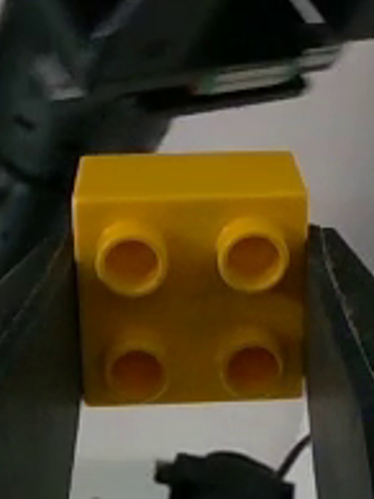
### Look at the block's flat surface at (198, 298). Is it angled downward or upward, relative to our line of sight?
Down

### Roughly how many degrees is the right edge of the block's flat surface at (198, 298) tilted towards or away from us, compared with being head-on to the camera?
1° away

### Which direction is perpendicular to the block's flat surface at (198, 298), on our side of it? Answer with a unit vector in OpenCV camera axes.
x=0.01, y=0.38, z=-0.92

